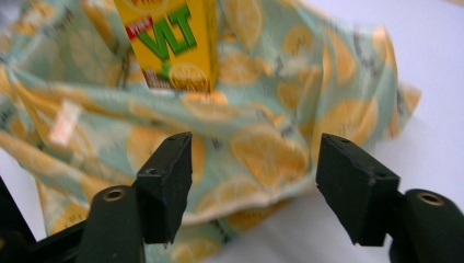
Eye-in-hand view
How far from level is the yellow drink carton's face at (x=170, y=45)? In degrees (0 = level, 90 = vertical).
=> 86°
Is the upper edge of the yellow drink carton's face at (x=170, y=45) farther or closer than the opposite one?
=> closer
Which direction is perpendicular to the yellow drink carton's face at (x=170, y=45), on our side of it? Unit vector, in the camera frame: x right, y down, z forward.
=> [-0.02, 0.79, -0.61]
